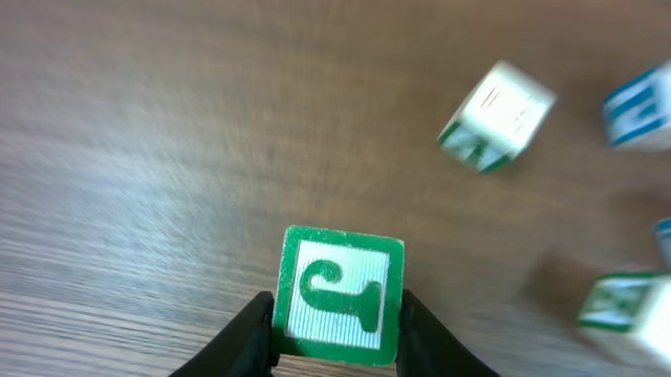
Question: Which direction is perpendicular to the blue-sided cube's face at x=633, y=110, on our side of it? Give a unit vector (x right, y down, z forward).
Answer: (-1.00, -0.01, -0.04)

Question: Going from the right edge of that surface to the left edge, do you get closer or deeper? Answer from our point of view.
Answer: deeper

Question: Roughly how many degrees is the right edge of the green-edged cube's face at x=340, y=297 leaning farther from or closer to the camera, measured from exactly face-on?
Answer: farther by 1°

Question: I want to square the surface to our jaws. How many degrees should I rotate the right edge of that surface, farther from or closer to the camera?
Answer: 0°

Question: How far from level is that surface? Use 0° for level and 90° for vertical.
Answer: 4°

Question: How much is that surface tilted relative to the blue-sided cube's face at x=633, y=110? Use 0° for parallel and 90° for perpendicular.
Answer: 88°

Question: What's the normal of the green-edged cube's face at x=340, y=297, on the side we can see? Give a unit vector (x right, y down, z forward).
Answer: (0.01, -0.27, -0.96)

